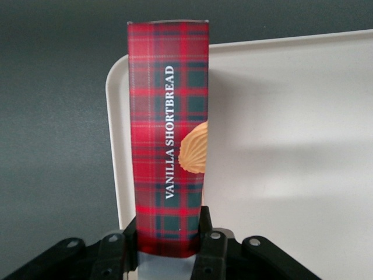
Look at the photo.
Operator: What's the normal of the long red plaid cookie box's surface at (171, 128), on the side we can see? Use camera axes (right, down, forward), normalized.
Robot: [-0.04, 0.15, -0.99]
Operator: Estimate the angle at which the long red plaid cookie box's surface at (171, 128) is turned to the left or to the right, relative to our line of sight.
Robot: left by 6°
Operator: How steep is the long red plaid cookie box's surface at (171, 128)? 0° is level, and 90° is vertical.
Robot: 7°
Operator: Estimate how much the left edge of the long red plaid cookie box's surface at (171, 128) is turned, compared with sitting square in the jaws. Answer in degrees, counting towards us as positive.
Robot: -2
